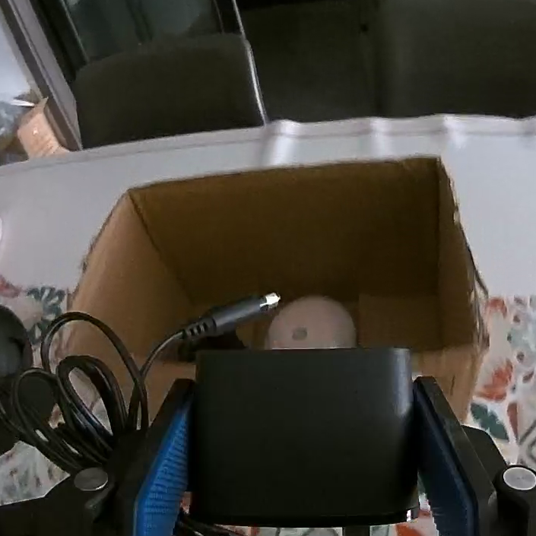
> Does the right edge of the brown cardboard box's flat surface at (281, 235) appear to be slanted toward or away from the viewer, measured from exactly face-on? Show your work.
Normal (right, down, forward): [-0.14, 0.75, -0.64]
Result: toward the viewer
